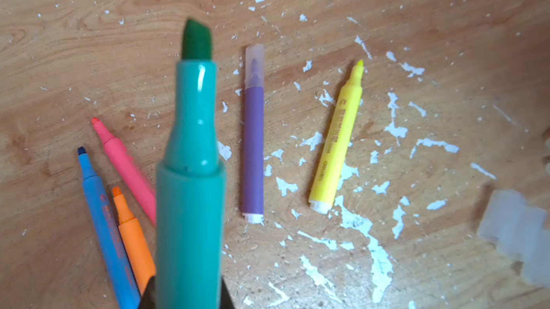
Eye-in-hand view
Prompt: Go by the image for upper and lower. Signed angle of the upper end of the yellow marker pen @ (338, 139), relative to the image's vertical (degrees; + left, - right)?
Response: -15

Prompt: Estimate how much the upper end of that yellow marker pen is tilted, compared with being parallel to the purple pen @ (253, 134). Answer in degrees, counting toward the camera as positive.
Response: -9

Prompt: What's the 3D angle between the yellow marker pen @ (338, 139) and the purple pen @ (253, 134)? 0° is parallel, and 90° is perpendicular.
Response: 18 degrees

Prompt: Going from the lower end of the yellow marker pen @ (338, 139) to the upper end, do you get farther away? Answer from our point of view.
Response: yes

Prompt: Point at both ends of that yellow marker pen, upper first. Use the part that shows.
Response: (359, 60) and (318, 212)

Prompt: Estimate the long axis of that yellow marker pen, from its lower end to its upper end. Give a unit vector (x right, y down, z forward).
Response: [0.30, -0.91, 0.29]

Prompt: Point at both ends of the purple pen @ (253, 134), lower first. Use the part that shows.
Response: (251, 223) and (254, 44)

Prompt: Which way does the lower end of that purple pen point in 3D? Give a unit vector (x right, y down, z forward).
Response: [-0.01, 0.98, -0.19]

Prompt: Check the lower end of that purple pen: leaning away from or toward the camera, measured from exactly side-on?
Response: toward

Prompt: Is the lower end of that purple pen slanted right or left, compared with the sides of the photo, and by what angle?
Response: 1 degree left

